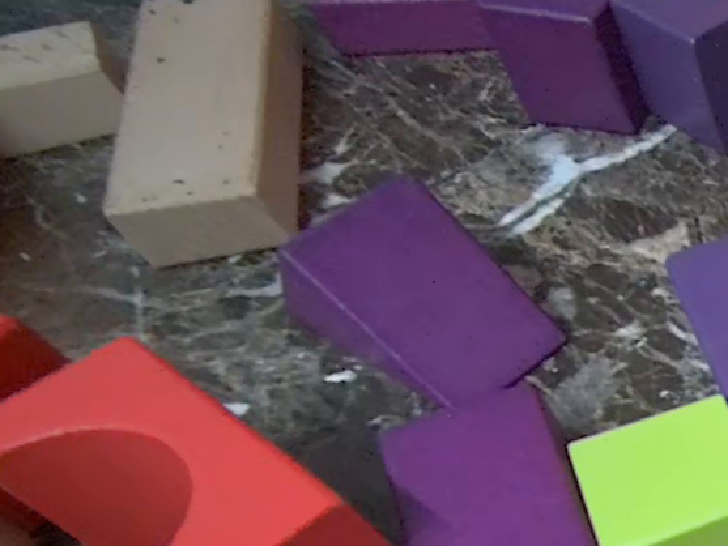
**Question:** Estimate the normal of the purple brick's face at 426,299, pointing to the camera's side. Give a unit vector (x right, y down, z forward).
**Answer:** [-0.01, -0.26, -0.97]

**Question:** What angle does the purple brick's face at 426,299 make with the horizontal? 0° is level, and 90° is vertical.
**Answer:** 45°

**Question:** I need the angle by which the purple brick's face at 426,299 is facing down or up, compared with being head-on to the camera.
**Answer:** up by 14°

